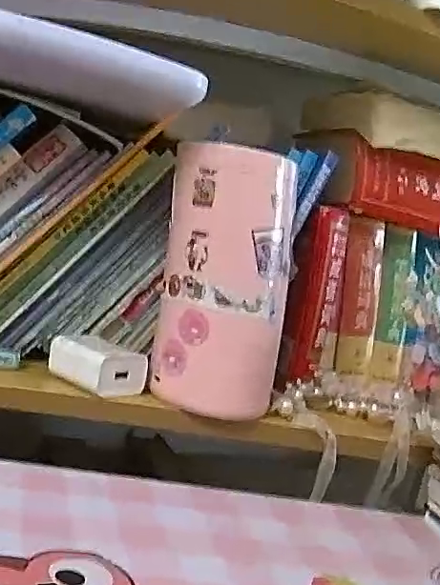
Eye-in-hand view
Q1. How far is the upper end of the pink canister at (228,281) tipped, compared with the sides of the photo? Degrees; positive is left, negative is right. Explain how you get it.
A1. Ends: upper (242,146); lower (205,415)
Result: -8

